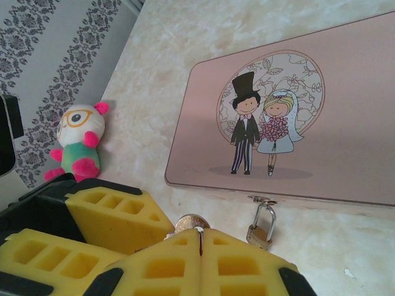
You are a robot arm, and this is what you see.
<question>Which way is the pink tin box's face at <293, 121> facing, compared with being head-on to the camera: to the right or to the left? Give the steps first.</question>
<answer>Normal (right, down, forward): x=-0.56, y=-0.35, z=-0.76
Result: To the left.</answer>
